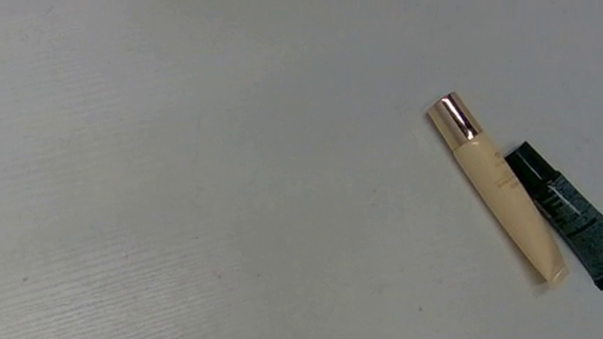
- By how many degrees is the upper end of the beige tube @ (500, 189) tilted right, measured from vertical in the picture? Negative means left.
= -34
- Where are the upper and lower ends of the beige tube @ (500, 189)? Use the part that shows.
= (440, 99) and (562, 282)
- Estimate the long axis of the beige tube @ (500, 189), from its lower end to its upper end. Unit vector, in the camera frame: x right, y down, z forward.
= x=-0.55, y=-0.82, z=0.16
